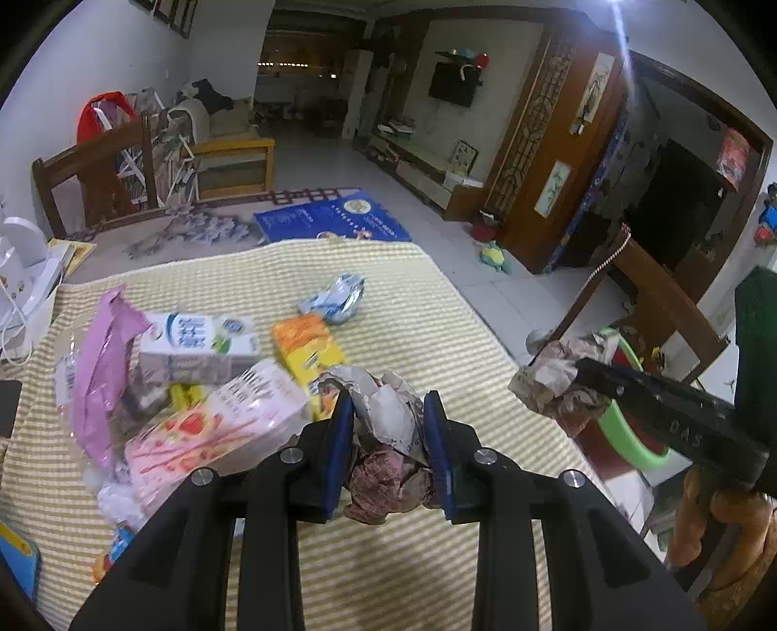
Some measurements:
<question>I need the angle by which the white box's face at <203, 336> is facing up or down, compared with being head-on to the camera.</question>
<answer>47° up</answer>
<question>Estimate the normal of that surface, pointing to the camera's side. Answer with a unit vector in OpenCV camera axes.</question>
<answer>(0.42, -0.76, -0.49)</answer>
